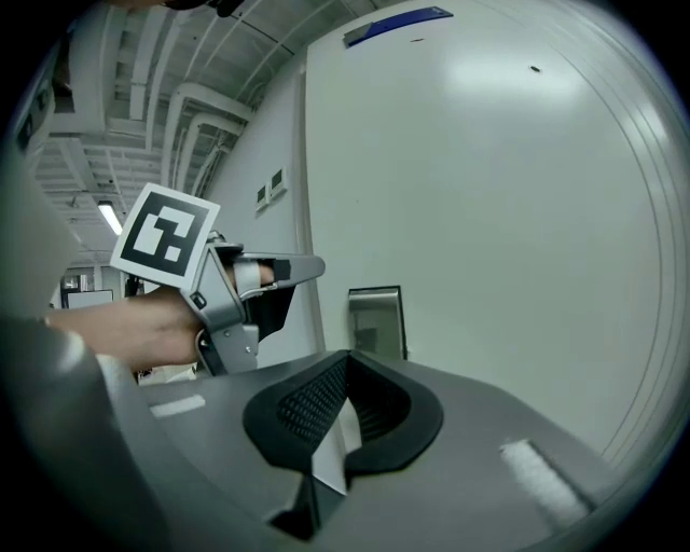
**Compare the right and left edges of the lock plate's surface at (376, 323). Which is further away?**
left

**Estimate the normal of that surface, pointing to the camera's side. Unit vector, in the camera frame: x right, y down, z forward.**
[-0.52, 0.04, -0.85]

